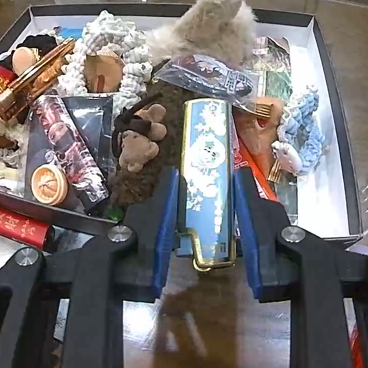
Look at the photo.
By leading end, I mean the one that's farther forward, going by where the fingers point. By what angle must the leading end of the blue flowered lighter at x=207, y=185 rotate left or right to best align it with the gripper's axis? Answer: 0°
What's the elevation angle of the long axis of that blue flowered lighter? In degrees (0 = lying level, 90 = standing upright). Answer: 4°
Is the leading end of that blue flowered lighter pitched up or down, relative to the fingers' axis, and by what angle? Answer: 37° up
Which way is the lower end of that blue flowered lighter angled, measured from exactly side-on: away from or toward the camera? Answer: toward
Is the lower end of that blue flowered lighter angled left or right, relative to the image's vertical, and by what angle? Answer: 0°
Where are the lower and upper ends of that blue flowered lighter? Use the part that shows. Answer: x=207, y=270 and x=207, y=98
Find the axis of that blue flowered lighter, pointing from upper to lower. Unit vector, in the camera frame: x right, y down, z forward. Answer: (-0.04, 0.93, -0.36)
